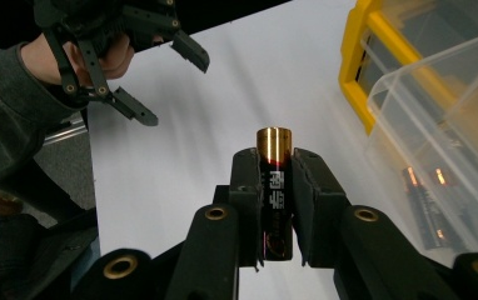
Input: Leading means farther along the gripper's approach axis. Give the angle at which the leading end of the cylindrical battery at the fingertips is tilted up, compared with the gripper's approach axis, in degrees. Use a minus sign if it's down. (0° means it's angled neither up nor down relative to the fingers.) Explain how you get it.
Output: Ends: upper (276, 127); lower (277, 260)
Axis, lower to upper (right, down, forward): (0.03, -0.95, 0.33)
Fingers: (0.03, -0.31, 0.95)
Result: 53
